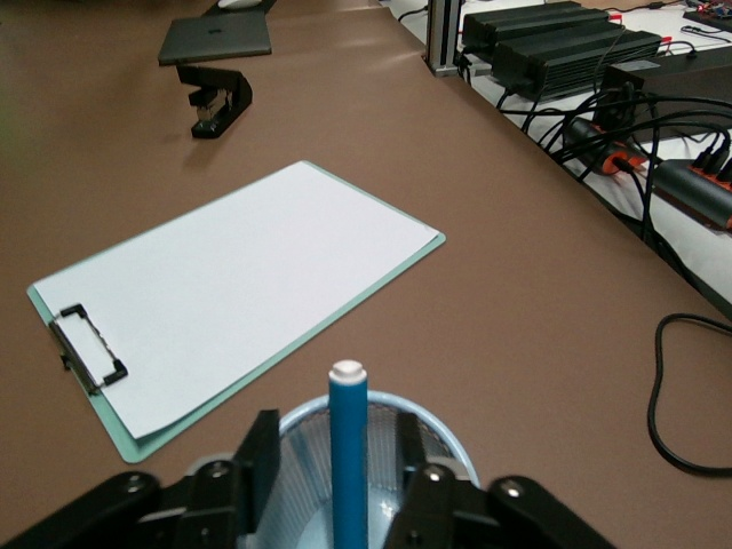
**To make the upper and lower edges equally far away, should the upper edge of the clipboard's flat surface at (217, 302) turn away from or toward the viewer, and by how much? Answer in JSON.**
{"turn": "toward", "degrees": 46}

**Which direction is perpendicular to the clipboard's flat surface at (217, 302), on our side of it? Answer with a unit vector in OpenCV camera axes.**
x=-0.03, y=-0.74, z=-0.67

